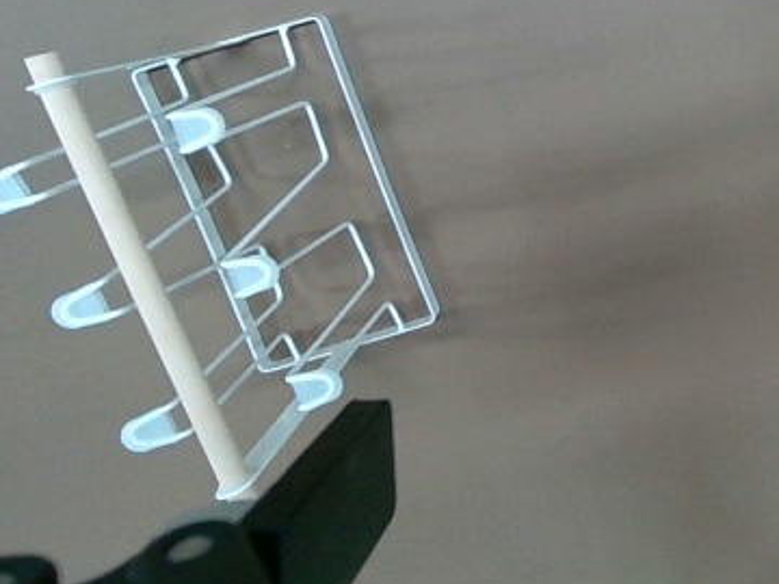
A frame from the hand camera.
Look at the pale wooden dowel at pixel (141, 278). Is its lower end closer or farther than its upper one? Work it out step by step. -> Ends: lower (241, 492); upper (38, 55)
Axis, upper to lower (right, down, forward): (0.36, 0.88, 0.31)
Result: Farther.
